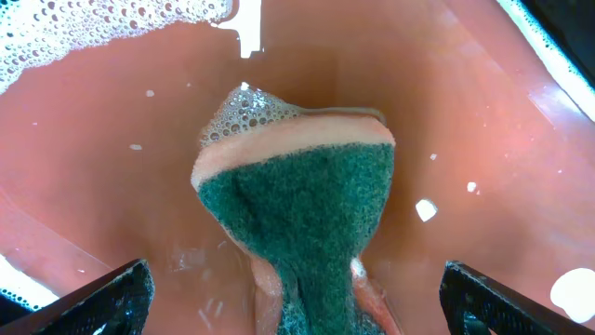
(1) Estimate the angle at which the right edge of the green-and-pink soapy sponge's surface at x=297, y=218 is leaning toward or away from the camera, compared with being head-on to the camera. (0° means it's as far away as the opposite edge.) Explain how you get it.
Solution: Normal (right, down, forward): (-0.05, 0.29, -0.96)
Result: toward by 4°
